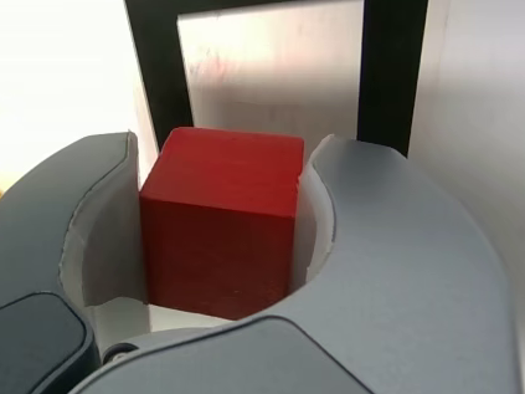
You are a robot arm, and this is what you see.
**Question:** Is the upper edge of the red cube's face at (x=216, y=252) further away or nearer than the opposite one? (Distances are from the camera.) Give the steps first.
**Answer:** Normal (right, down, forward): x=-0.10, y=0.49, z=-0.87
Result: nearer

